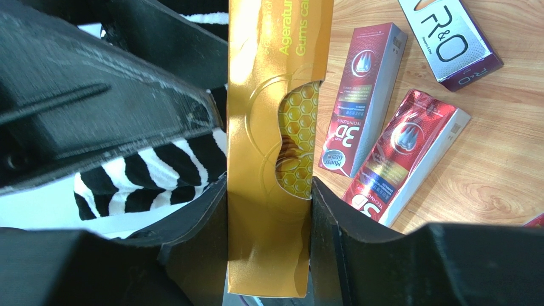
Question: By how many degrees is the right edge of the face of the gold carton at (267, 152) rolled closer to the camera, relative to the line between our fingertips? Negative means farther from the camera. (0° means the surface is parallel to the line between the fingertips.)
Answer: 1

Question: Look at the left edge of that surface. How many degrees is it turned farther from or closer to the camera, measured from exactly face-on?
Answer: 2 degrees farther

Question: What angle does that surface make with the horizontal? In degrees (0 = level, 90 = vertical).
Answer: 54 degrees

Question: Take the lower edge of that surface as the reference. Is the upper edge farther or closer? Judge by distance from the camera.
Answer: closer

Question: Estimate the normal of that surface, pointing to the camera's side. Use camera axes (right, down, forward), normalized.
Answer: [-0.01, 0.22, -0.97]

